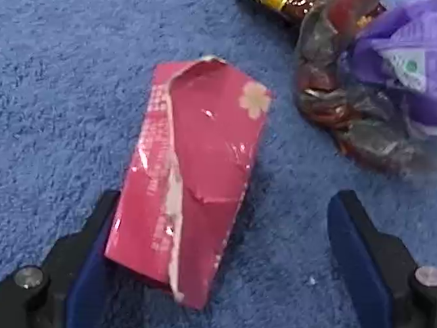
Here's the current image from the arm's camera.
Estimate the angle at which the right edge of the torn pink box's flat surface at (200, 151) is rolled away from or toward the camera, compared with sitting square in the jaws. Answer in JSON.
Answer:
{"direction": "away", "degrees": 21}
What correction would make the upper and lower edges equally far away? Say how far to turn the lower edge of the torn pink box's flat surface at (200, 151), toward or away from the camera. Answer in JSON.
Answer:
{"turn": "away", "degrees": 21}
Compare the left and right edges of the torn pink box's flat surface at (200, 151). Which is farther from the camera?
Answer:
the right edge
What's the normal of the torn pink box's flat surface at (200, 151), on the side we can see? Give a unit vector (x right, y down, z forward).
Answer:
(0.34, -0.32, -0.88)
